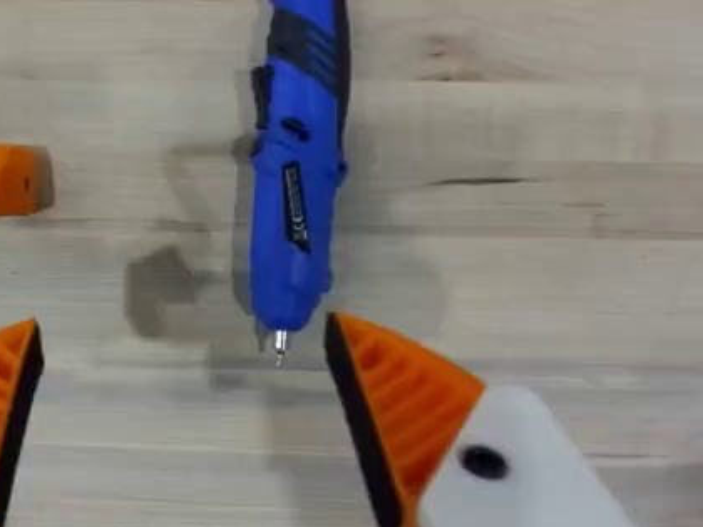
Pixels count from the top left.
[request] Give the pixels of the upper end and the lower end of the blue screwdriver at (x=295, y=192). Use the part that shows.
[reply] (x=312, y=0) and (x=279, y=365)
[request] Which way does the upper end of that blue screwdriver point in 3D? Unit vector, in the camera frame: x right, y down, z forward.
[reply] x=0.09, y=-0.99, z=-0.04
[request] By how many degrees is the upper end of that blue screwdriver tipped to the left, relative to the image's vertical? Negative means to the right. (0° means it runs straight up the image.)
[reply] -5
